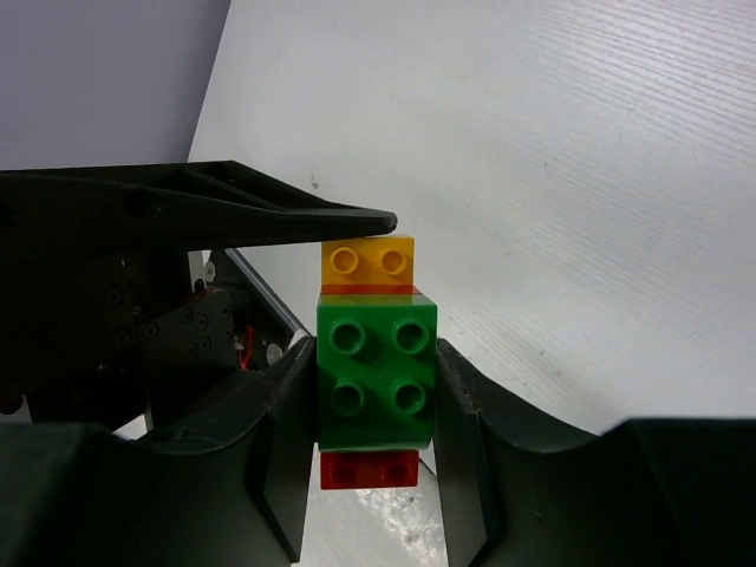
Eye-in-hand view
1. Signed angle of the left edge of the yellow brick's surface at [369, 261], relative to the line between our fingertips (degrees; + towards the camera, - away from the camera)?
3
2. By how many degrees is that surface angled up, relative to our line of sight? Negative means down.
3
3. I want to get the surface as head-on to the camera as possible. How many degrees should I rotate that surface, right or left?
turn it 2° left
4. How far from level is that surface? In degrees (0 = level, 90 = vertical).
45°
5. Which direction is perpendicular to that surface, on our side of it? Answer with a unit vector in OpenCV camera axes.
x=0.05, y=-0.01, z=-1.00
